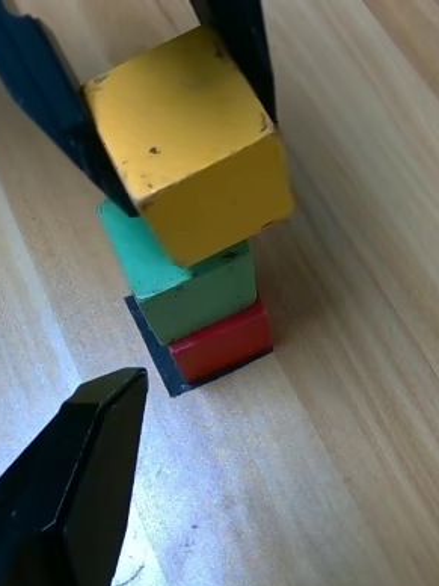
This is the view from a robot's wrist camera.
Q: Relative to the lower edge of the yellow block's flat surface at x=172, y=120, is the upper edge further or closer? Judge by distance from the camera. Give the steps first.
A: Normal (right, down, forward): [-0.19, -0.42, -0.89]
Result: Further
